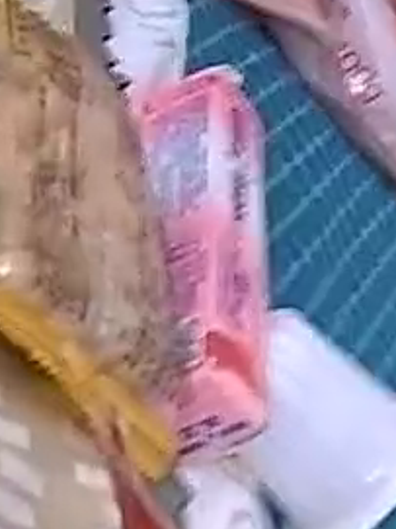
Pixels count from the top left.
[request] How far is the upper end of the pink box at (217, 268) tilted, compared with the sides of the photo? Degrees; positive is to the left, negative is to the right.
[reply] 4
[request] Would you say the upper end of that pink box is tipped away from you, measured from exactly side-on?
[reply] yes
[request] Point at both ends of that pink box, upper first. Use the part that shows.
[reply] (203, 68) and (232, 468)
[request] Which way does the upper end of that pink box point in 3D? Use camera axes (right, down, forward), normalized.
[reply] x=-0.04, y=-0.63, z=0.77
